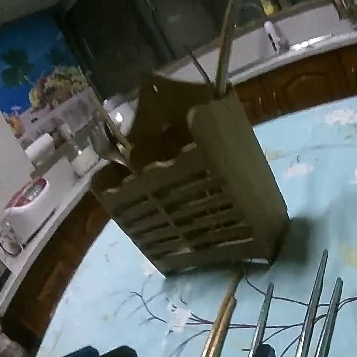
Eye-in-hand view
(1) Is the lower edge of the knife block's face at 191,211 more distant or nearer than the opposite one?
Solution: More distant.
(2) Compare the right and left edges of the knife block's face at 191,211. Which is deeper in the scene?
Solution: The left edge.
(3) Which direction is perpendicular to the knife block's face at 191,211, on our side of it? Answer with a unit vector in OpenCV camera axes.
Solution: [-0.46, 0.55, -0.69]
